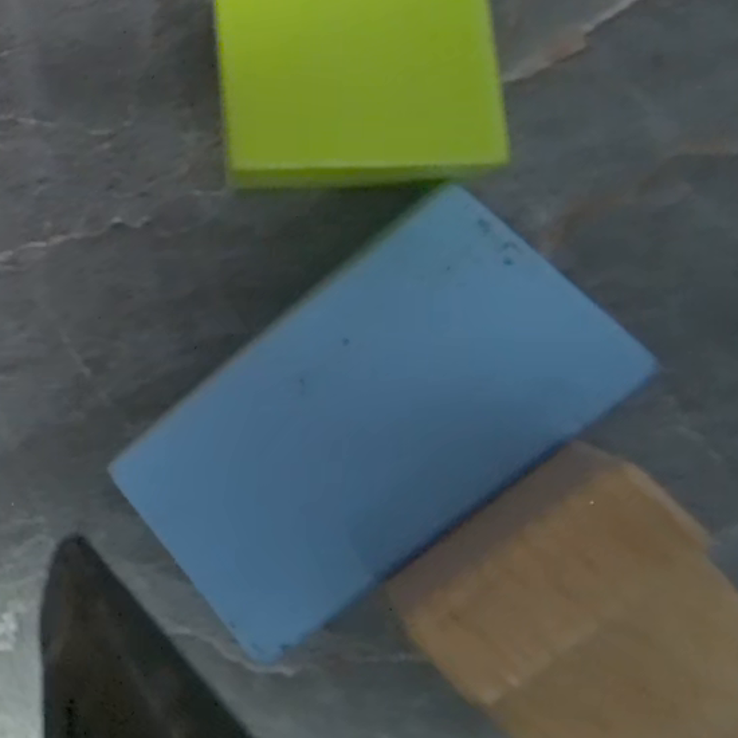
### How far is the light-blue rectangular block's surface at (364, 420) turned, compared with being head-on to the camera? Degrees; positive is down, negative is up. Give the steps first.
Normal (right, down, forward): x=0.12, y=0.06, z=-0.99
Result: 6

